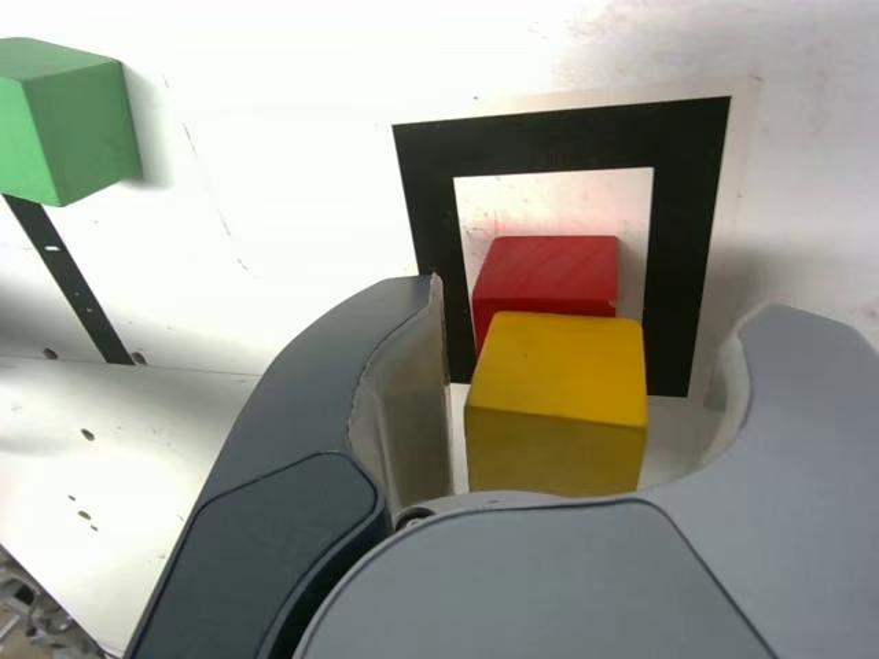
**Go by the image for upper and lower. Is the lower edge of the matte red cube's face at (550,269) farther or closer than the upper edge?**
Closer

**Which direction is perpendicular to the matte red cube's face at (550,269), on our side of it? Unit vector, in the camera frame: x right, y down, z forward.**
[-0.16, -0.80, -0.58]

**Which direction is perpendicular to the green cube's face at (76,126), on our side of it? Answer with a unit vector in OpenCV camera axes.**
[0.96, 0.26, -0.12]

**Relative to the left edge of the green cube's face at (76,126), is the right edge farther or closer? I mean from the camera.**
Farther

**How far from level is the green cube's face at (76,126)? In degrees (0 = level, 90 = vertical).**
90°

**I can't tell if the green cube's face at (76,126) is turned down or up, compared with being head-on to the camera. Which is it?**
Down

